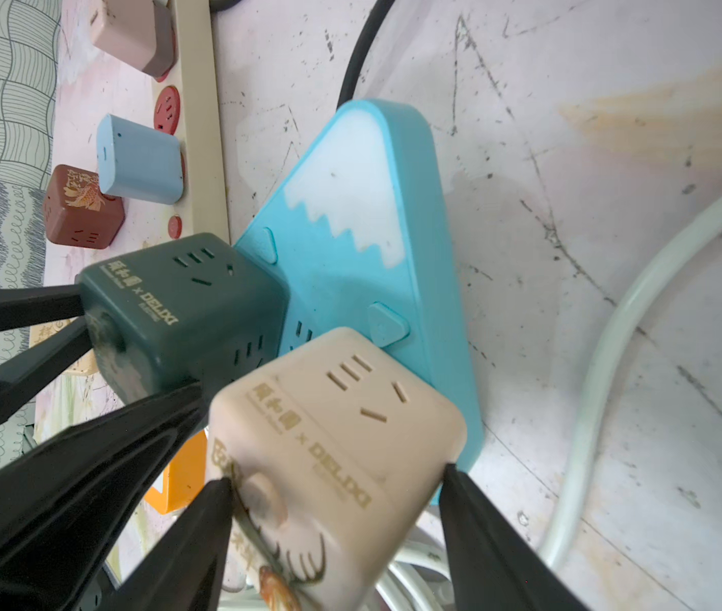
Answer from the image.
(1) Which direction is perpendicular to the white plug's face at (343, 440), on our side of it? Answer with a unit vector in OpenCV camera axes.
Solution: x=0.28, y=-0.79, z=-0.55
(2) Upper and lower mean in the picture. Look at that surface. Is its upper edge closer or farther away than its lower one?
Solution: Farther away.
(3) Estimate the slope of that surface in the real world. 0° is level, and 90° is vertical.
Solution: 71 degrees.
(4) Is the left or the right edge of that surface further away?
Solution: The right edge.
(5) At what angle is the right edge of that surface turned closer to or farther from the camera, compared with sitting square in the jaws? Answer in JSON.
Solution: {"direction": "farther", "degrees": 13}
